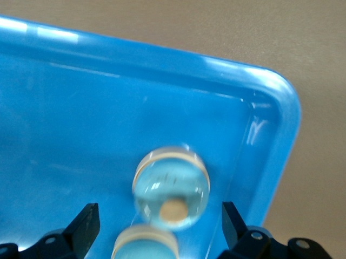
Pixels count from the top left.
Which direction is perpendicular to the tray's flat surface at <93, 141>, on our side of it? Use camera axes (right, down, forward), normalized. (0.00, 0.29, -0.96)
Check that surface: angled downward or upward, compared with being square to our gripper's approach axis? downward
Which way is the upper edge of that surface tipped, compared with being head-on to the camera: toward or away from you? toward me
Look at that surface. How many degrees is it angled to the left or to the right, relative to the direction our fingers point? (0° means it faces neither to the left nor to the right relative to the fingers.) to the left by 1 deg
